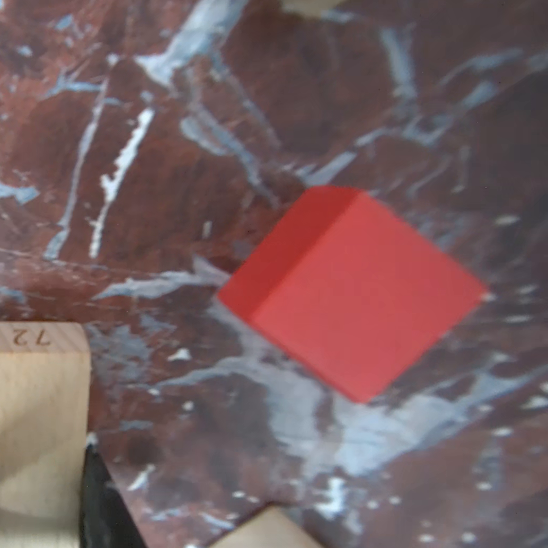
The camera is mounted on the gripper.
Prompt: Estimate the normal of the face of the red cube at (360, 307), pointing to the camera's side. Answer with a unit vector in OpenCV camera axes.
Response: (0.45, 0.28, -0.85)

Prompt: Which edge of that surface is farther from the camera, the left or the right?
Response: right

